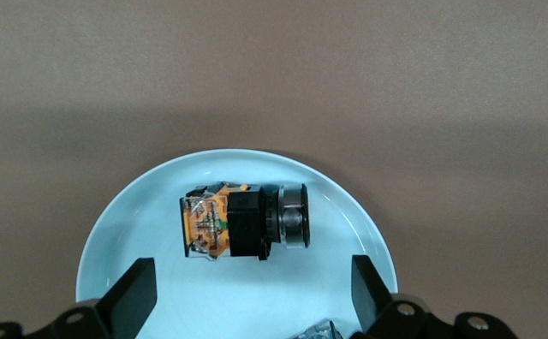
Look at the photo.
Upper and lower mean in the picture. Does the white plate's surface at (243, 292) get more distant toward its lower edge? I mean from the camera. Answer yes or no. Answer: yes
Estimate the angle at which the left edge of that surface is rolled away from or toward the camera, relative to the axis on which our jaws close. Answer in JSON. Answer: {"direction": "away", "degrees": 2}
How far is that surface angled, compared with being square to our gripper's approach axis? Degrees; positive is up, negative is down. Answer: -3
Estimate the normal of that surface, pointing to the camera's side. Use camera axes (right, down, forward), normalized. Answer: [-0.04, 0.24, -0.97]
